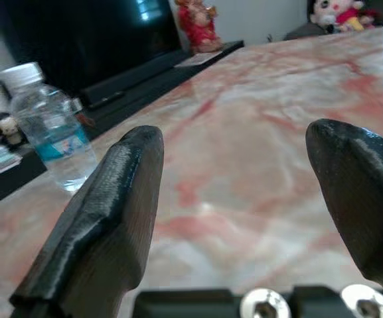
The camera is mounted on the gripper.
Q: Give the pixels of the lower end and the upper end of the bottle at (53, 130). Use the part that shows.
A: (83, 186) and (18, 66)
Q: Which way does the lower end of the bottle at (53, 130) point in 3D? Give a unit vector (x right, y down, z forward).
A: x=0.30, y=0.88, z=0.38
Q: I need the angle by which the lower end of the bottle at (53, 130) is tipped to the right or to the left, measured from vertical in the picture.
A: 28° to the right.
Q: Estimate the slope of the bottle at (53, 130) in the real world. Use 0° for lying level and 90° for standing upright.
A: 83°.
